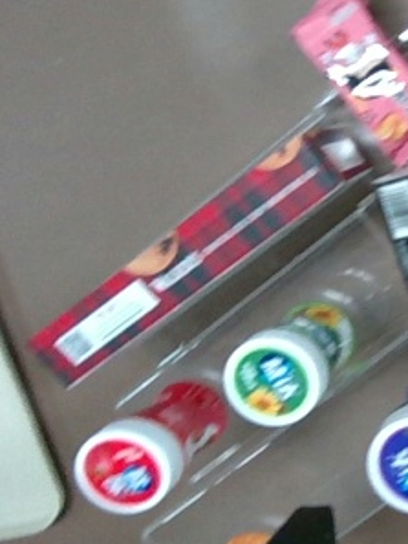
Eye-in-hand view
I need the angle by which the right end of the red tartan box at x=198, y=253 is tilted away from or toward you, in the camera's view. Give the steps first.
Ends: right x=328, y=157; left x=45, y=364
Axis, left to right (right, down, forward): x=0.67, y=-0.55, z=-0.49
Result: Toward by 30 degrees.
